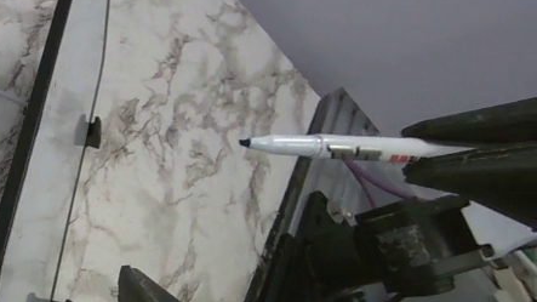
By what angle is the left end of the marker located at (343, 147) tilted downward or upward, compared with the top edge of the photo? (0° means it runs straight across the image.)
2° upward
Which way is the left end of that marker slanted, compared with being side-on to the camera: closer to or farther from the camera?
closer to the camera
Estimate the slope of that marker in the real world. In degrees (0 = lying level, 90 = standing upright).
26°
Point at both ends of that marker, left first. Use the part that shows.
(239, 143) and (469, 151)
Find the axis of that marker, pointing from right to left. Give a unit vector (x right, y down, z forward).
(-0.88, -0.05, -0.47)
